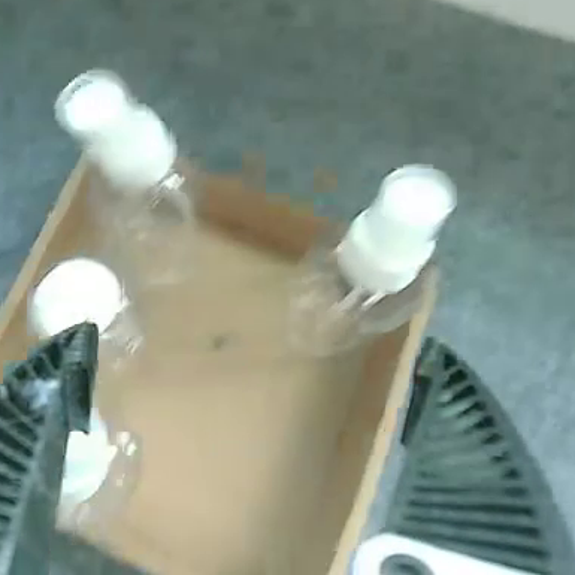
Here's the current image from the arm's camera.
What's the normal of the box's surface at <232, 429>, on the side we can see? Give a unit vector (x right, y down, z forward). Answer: (0.14, -0.24, -0.96)
